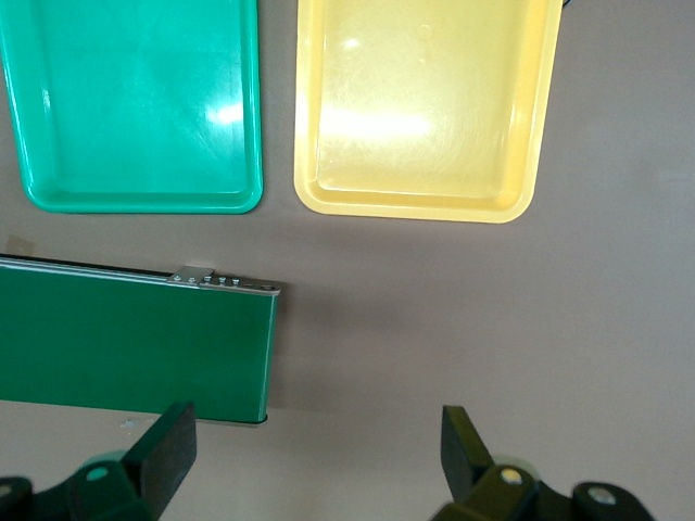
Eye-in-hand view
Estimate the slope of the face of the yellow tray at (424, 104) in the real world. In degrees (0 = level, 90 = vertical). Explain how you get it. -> Normal (right, down, forward): (0.03, 0.22, -0.97)
Up: (0.03, 0.22, -0.98)
Result: 0°
